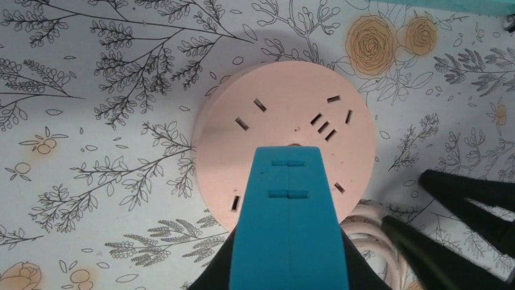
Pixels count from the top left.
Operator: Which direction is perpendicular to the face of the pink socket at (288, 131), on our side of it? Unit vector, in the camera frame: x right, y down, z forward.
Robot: (0.24, 0.22, -0.94)
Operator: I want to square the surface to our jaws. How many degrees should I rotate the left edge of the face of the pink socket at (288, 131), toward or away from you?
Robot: Turn it away from me by 20 degrees
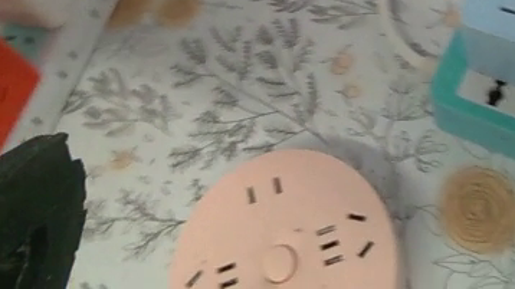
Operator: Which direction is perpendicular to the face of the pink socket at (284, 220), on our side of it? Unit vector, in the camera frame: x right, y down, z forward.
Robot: (-0.32, -0.37, -0.87)
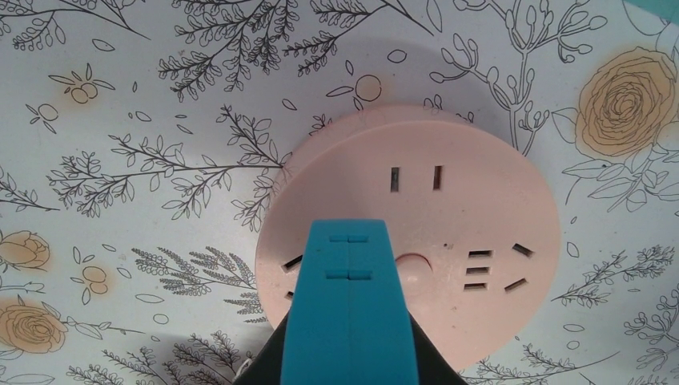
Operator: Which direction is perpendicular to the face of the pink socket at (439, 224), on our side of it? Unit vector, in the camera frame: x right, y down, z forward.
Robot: (0.04, 0.41, -0.91)
